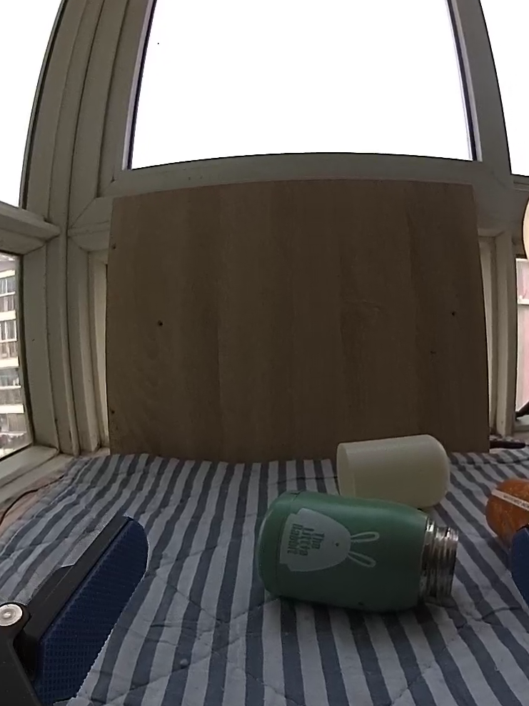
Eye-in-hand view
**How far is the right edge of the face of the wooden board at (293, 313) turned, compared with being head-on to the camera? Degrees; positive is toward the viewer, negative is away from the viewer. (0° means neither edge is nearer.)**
2

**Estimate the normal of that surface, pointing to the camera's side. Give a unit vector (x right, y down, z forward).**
(-0.10, -0.06, -0.99)

